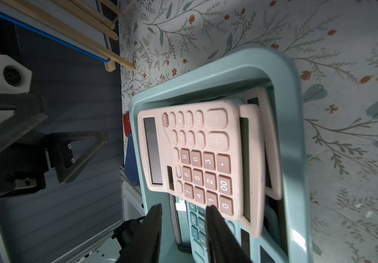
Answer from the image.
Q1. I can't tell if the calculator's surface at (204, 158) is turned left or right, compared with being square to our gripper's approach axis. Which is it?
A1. Left

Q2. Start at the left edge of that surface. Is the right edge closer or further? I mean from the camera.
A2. Closer

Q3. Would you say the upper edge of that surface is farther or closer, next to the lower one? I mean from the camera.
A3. Closer

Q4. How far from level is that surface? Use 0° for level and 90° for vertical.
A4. 3 degrees

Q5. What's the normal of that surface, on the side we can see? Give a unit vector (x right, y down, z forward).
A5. [-0.62, 0.20, -0.76]

